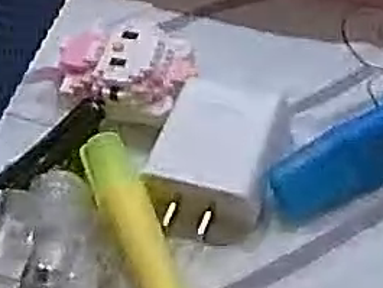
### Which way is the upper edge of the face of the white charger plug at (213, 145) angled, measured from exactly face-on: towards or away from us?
away from us

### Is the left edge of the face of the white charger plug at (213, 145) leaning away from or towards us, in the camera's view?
away from us

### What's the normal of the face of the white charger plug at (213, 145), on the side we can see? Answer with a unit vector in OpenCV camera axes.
[-0.12, -0.63, -0.77]

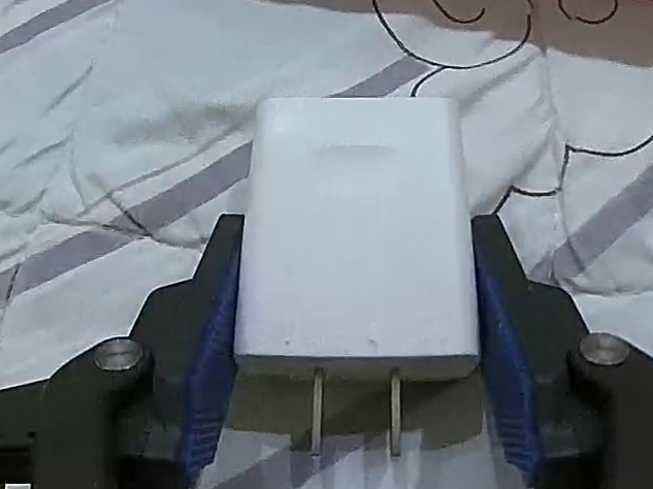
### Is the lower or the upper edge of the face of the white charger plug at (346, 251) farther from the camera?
the upper edge

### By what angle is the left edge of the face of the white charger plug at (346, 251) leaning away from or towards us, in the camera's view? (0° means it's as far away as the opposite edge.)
2° away from us

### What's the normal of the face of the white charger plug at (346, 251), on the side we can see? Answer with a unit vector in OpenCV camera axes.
[-0.06, -0.37, -0.93]

